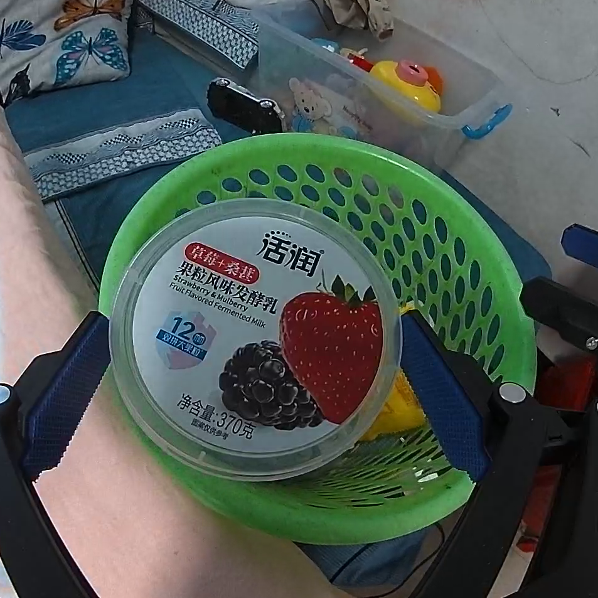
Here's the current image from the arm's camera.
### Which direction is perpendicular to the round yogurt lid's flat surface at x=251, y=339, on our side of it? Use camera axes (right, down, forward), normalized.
(0.17, -0.35, -0.92)

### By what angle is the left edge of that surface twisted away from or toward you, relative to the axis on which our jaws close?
toward by 3 degrees

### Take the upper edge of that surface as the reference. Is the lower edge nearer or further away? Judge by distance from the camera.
nearer

